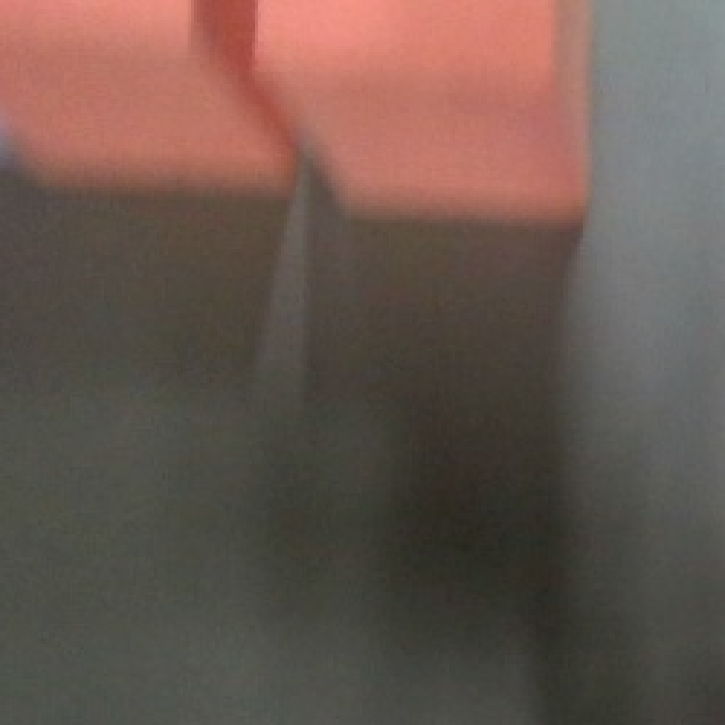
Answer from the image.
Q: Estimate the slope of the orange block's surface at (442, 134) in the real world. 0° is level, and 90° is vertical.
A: 88°.
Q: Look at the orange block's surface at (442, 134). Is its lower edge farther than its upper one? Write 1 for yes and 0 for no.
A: 1
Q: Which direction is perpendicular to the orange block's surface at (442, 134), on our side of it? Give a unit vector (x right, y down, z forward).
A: (-0.04, 0.96, -0.27)
